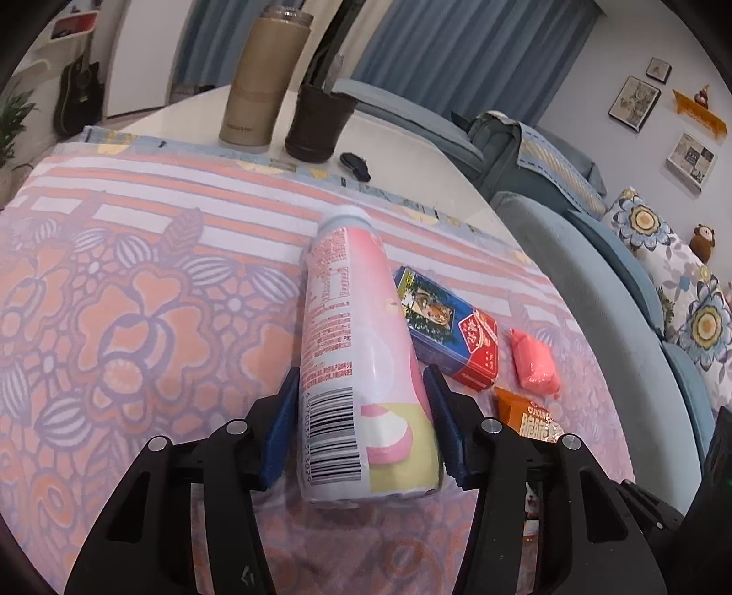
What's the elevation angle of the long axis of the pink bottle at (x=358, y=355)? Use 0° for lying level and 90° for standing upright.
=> 1 degree.
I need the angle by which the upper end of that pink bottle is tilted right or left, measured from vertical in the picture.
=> Left by 6 degrees.
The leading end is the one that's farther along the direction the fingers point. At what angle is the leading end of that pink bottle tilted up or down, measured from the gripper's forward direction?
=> Up by 32 degrees.
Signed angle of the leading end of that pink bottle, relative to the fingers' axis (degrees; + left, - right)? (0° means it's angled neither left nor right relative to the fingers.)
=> 7
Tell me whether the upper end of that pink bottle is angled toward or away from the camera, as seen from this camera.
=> Away.
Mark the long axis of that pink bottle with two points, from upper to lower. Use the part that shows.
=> (x=342, y=206) and (x=376, y=503)
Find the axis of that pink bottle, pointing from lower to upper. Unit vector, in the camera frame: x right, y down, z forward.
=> (-0.11, -0.72, 0.69)
